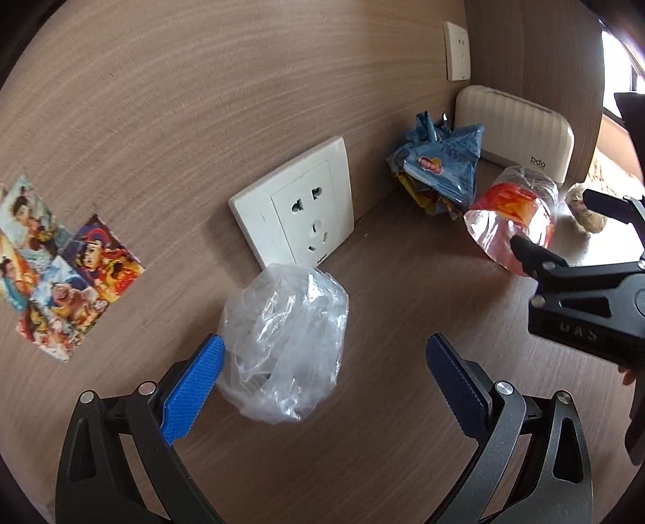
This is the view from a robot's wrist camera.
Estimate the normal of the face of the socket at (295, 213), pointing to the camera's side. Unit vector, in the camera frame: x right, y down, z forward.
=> [0.71, 0.40, -0.58]
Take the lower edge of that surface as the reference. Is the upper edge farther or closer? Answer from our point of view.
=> Closer
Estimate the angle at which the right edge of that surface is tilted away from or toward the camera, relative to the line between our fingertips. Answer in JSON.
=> {"direction": "away", "degrees": 45}
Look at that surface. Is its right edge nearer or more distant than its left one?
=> More distant
